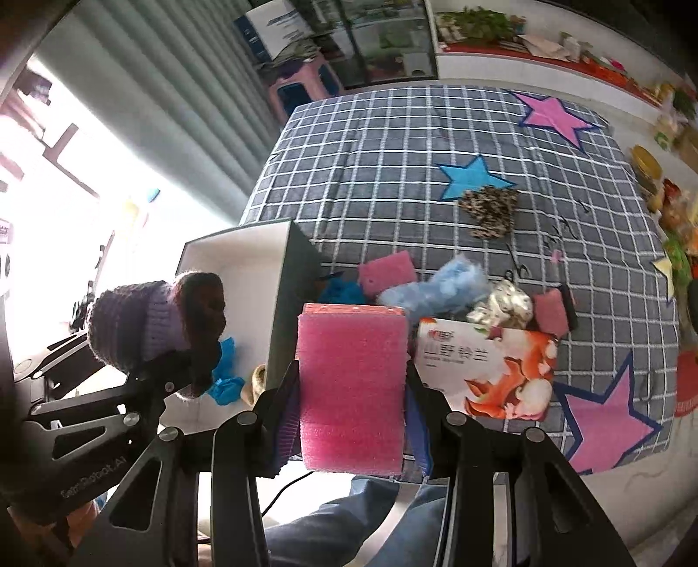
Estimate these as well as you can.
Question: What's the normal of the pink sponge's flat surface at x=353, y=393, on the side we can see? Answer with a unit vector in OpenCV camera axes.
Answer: [-0.10, -0.11, -0.99]

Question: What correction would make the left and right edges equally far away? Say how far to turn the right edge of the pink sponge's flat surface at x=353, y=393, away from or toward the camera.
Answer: Turn it 5° away from the camera

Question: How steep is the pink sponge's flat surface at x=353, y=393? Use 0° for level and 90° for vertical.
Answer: 18°

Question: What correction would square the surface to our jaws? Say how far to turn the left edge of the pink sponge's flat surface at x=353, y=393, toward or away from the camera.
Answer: Turn it 5° toward the camera

